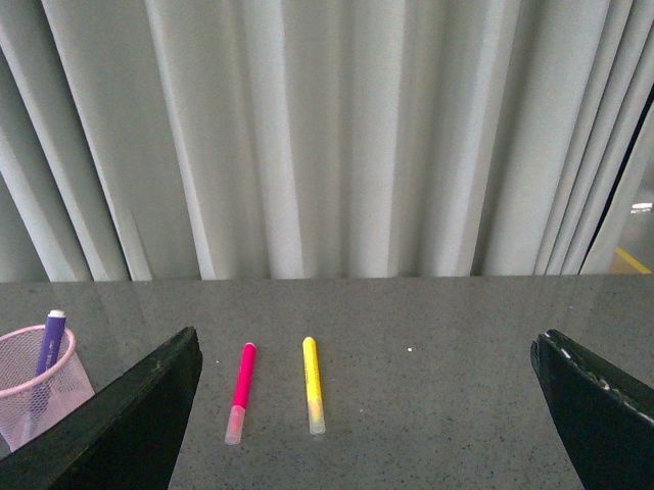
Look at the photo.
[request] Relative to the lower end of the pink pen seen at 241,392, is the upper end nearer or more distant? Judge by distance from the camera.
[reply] More distant.
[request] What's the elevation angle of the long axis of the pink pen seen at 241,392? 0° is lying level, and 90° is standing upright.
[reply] 3 deg.
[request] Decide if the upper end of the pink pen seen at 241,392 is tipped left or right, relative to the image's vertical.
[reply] Right.
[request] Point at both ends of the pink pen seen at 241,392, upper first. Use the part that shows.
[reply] 250,343 and 231,444
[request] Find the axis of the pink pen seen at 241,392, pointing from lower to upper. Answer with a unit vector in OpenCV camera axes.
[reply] x=-0.02, y=-0.51, z=0.86
